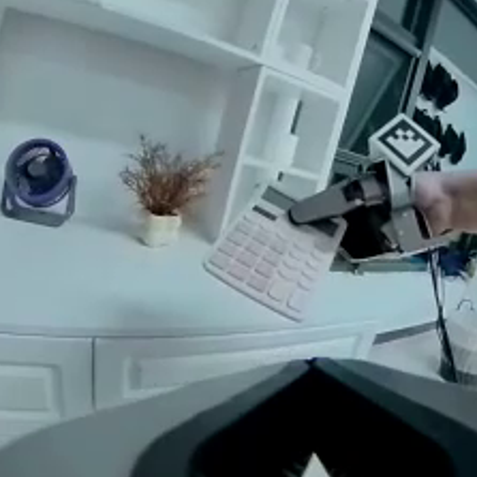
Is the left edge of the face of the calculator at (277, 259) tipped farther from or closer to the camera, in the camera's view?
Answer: Closer
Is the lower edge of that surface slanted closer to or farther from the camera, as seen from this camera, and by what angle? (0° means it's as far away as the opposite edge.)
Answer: 31 degrees closer
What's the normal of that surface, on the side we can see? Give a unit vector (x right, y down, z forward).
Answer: [0.13, -0.55, -0.82]
